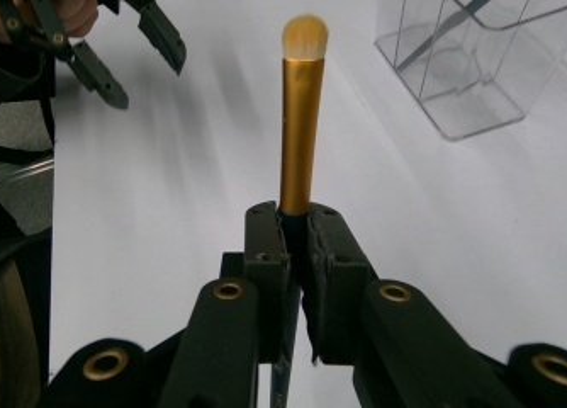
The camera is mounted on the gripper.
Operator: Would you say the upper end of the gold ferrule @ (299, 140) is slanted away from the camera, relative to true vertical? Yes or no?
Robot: yes
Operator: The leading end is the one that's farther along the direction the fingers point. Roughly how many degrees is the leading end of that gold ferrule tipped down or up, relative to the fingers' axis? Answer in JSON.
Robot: {"direction": "down", "degrees": 69}
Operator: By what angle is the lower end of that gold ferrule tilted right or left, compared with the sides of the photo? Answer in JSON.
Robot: {"direction": "left", "degrees": 4}
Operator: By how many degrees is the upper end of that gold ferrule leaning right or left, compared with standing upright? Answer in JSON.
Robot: {"direction": "right", "degrees": 11}
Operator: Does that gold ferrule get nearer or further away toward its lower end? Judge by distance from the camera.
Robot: further away
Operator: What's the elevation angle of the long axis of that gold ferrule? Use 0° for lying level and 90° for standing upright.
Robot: 67°
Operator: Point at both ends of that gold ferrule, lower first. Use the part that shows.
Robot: (294, 214) and (305, 60)
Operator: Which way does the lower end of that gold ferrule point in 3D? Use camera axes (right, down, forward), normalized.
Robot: x=-0.04, y=0.79, z=0.61
